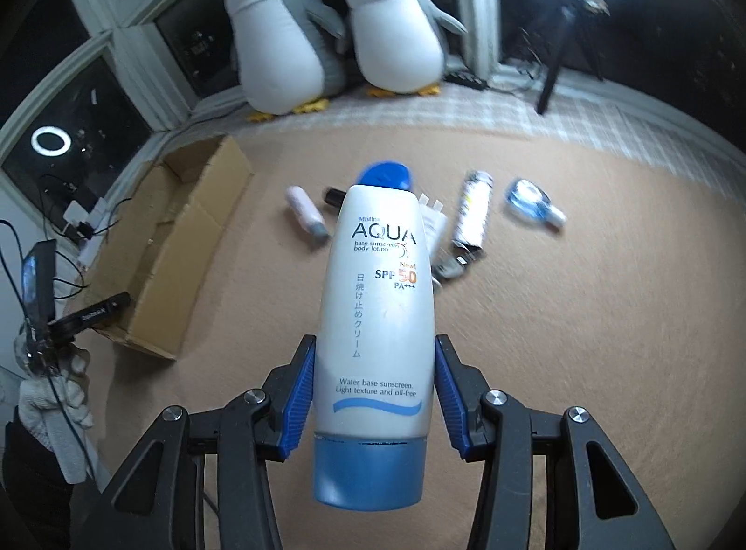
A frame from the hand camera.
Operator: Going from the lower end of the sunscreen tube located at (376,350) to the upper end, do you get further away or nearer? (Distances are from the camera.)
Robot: further away
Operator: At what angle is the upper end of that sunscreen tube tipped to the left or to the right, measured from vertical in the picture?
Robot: to the right by 3°
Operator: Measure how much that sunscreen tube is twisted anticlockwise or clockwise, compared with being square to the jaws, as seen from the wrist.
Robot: clockwise by 4°
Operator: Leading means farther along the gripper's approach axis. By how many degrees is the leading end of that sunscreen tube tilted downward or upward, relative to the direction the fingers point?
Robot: upward by 51°
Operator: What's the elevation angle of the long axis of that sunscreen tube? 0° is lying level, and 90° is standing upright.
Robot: 5°
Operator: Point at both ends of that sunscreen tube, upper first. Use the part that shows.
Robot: (384,186) and (367,510)
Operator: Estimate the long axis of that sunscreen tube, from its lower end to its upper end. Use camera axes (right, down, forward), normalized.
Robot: (0.05, -0.92, 0.38)
